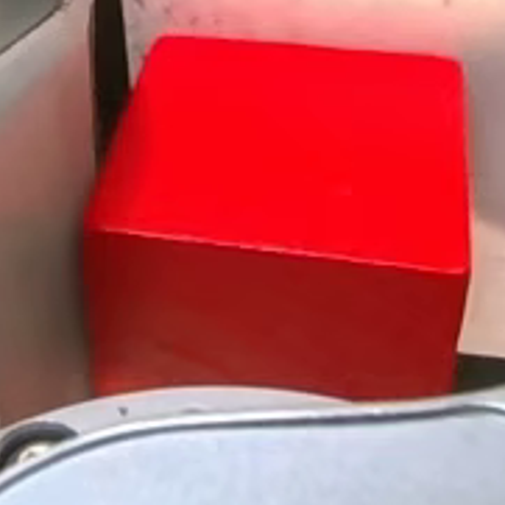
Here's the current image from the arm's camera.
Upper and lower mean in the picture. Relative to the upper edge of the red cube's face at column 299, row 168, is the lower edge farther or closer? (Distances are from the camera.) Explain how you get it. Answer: Normal (right, down, forward): [0.01, -0.71, -0.70]
Result: closer
